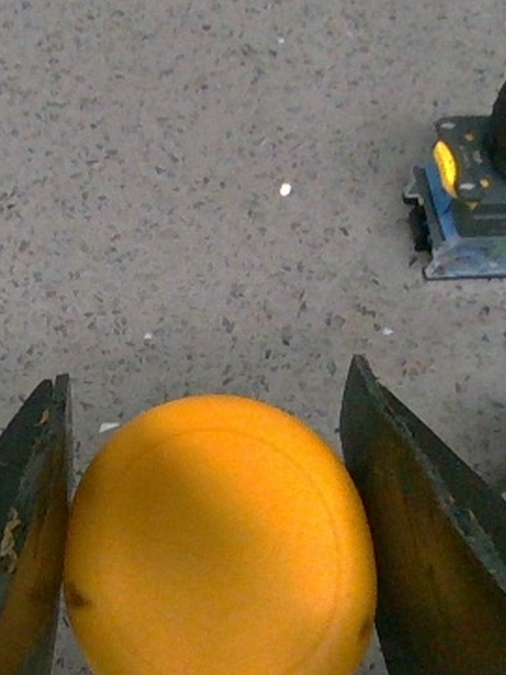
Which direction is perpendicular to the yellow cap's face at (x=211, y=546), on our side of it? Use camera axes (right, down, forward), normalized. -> [0.05, -0.41, -0.91]
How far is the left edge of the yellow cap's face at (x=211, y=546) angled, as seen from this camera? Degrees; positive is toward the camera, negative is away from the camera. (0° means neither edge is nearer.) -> 0
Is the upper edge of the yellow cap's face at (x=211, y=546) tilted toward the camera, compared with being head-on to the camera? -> no
